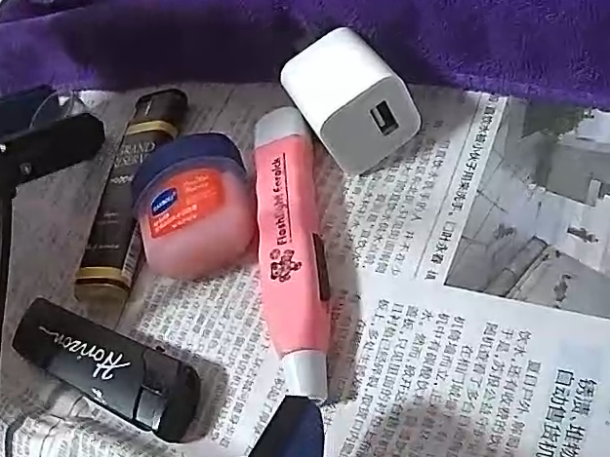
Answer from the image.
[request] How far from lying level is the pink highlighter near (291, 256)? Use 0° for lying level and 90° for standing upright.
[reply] 2 degrees.
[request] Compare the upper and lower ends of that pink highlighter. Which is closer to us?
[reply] Lower.
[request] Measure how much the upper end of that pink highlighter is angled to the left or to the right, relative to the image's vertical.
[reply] Left by 5 degrees.
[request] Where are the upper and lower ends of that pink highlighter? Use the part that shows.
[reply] (281, 107) and (309, 403)
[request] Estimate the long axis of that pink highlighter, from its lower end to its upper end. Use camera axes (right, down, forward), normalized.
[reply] x=-0.09, y=-0.85, z=0.52
